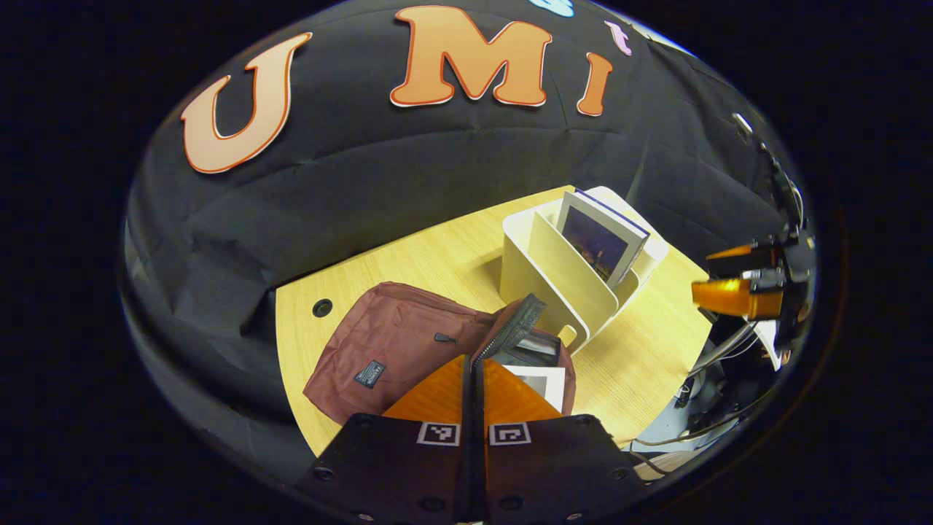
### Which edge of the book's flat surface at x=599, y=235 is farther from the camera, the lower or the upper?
lower

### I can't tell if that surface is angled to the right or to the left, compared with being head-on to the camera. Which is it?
left

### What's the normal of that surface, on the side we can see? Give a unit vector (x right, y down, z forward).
(-0.87, 0.36, -0.34)

